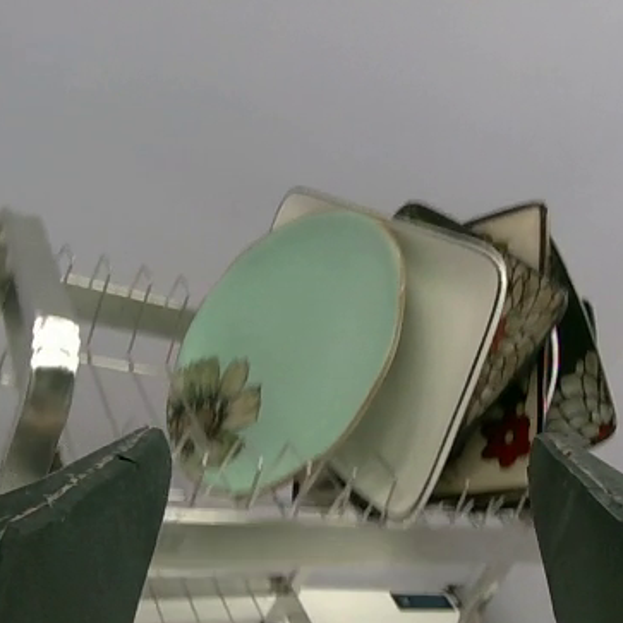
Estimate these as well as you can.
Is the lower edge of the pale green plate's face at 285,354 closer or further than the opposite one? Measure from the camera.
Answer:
closer
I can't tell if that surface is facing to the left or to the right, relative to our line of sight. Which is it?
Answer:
left
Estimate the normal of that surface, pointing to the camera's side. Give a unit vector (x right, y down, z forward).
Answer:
[-0.65, -0.44, -0.62]
